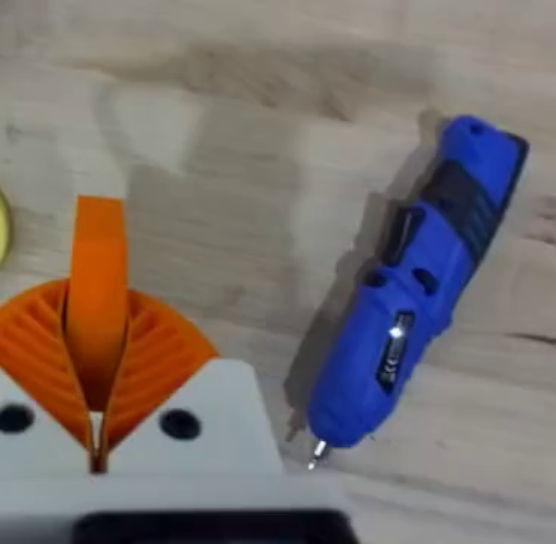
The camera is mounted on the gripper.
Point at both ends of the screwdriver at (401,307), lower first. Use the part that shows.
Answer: (309,469) and (503,124)
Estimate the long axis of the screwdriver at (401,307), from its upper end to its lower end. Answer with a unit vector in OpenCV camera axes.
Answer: x=-0.42, y=0.90, z=0.10
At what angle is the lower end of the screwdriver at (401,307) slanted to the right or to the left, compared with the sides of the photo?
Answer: 29° to the left.
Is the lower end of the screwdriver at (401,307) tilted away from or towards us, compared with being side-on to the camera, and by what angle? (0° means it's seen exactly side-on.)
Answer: 4° away from us.
